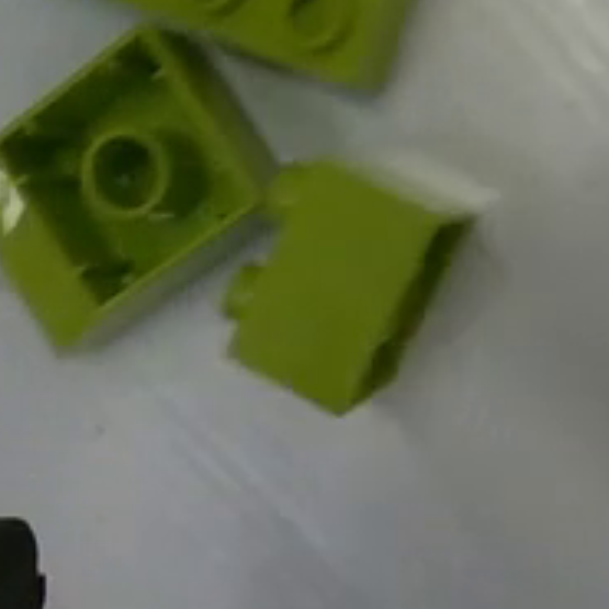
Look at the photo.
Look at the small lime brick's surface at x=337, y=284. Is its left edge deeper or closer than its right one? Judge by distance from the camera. Deeper
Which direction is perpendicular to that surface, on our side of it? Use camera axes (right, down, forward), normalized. x=-0.28, y=0.09, z=-0.95
